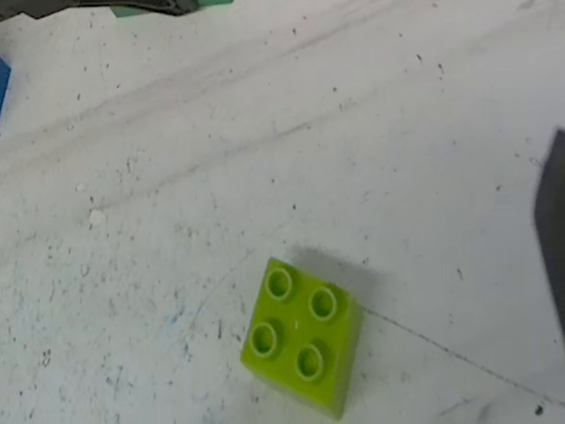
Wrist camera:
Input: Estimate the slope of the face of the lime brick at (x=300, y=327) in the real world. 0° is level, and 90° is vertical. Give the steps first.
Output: Normal (right, down, forward): [-0.23, -0.35, -0.91]
Up: [-0.24, -0.32, -0.92]
Result: 2°
